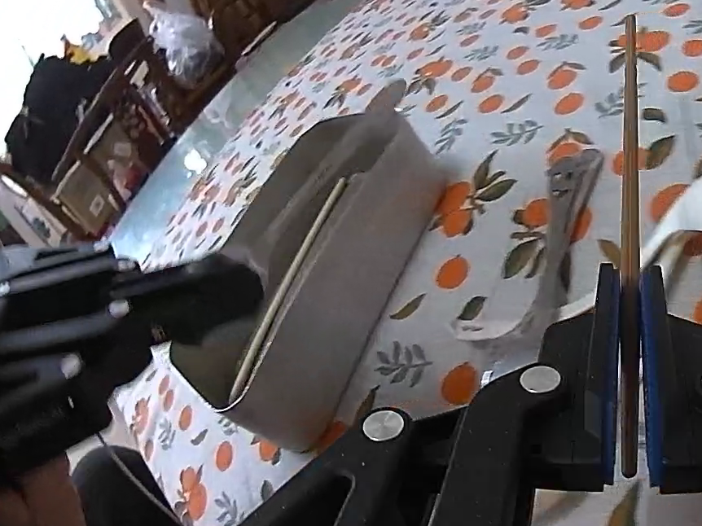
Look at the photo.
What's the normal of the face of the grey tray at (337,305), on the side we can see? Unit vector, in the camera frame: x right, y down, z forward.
x=0.61, y=0.11, z=-0.79
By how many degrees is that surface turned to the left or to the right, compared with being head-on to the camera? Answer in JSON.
{"direction": "right", "degrees": 36}
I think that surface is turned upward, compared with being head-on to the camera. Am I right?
No.
